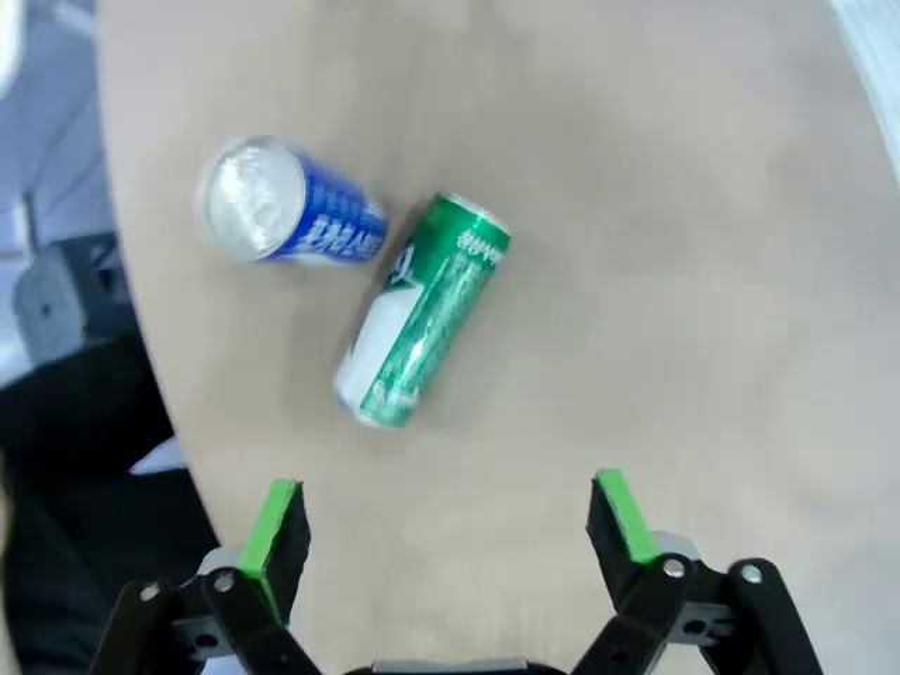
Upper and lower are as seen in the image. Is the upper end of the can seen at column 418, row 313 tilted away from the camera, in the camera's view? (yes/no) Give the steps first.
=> Ends: upper column 478, row 207; lower column 358, row 419
Axis, lower to upper (right, down, forward): [0.50, -0.85, -0.16]
Result: no
